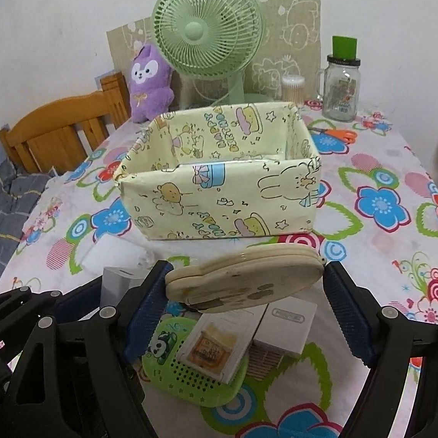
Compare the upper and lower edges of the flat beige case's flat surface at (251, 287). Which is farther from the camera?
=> Lower.
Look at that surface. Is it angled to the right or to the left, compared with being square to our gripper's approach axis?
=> Right.
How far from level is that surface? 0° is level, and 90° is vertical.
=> 89°.
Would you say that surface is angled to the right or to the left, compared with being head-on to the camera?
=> Right.
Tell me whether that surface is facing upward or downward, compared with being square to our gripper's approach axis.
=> Down.
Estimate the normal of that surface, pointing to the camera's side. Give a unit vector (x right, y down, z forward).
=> [0.10, 0.73, -0.68]
